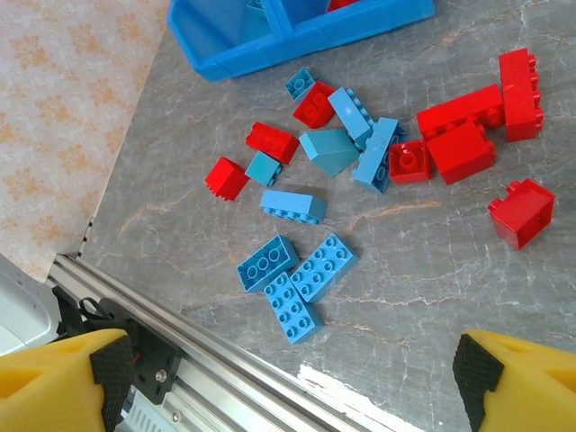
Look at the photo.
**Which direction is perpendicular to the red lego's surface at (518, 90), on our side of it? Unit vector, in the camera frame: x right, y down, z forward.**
x=-0.50, y=-0.26, z=-0.83

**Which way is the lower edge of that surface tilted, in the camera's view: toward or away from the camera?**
Toward

